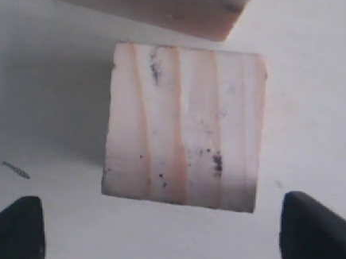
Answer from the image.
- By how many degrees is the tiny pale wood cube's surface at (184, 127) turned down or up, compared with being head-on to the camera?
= 2° down.
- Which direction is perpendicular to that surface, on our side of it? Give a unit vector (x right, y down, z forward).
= [-0.01, 0.04, -1.00]
